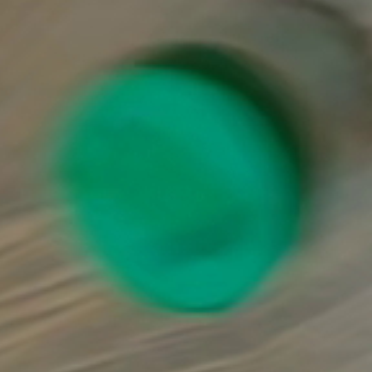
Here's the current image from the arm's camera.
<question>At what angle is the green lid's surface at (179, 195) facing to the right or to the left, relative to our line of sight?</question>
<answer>28 degrees left</answer>
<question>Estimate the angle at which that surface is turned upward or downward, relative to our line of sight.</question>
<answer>23 degrees down</answer>
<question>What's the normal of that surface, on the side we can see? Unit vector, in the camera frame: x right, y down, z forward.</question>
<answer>x=-0.43, y=0.34, z=-0.84</answer>
